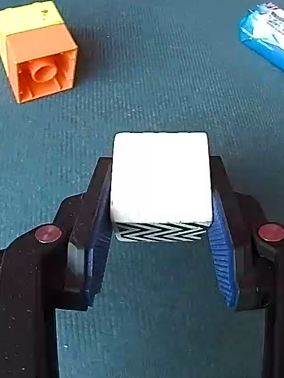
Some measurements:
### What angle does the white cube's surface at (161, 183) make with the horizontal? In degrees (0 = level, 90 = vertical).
16°

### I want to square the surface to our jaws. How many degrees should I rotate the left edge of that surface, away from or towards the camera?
Turn it away from the camera by 1°

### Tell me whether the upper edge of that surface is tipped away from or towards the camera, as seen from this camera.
Away

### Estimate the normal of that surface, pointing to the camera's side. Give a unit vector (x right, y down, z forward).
[-0.03, -0.29, -0.96]

